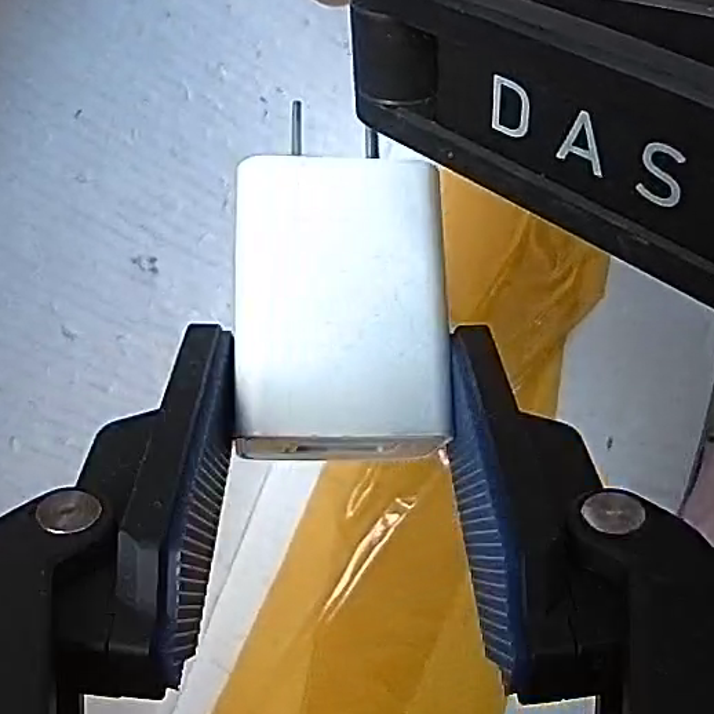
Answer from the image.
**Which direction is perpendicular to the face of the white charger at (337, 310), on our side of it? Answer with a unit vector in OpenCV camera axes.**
[0.05, -0.21, -0.98]

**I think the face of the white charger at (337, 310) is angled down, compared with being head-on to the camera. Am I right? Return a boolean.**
false

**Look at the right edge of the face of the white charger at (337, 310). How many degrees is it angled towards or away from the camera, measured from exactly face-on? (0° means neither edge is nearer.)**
2° away

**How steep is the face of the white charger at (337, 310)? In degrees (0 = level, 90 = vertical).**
38°

